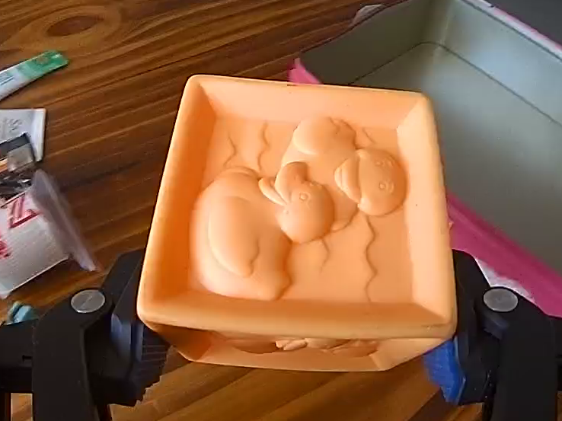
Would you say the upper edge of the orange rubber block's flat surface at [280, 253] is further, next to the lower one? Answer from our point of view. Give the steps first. Normal (right, down, forward): x=0.05, y=-0.44, z=-0.90
Result: yes
